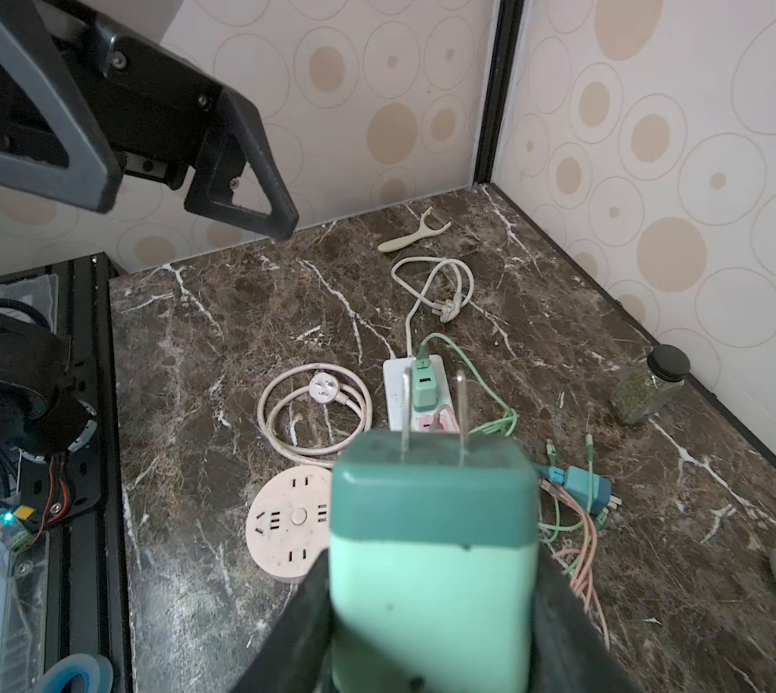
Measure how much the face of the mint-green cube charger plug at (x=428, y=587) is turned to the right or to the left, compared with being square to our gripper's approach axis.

left by 4 degrees

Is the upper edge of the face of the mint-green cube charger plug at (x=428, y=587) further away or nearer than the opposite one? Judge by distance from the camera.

nearer

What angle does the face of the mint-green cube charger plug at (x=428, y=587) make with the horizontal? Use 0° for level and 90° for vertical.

45 degrees

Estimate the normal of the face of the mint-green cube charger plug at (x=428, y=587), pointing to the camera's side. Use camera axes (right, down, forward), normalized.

x=-0.16, y=0.11, z=-0.98

